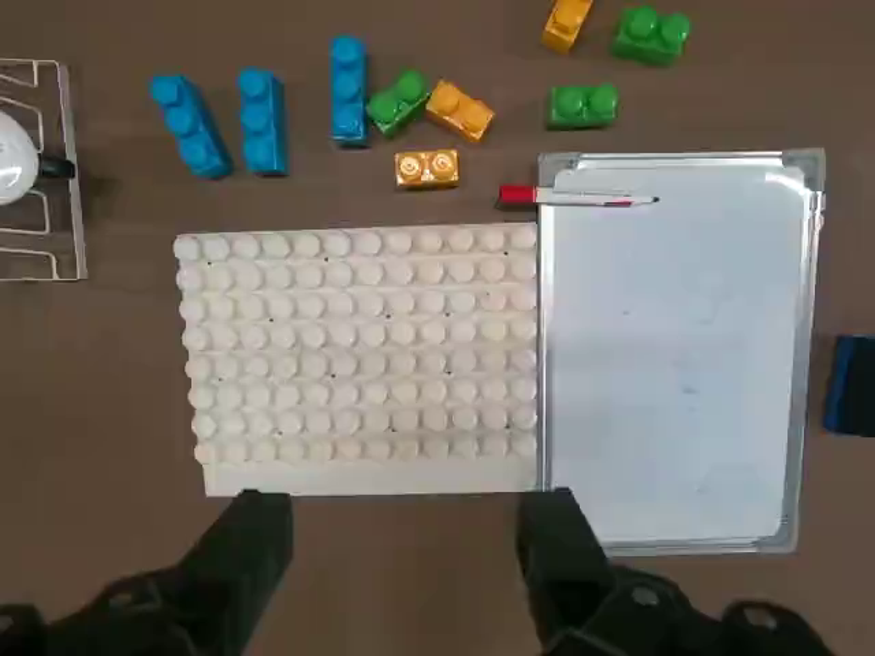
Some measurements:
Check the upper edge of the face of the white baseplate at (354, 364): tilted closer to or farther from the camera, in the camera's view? closer to the camera
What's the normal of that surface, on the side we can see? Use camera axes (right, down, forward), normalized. [-0.03, 0.13, -0.99]
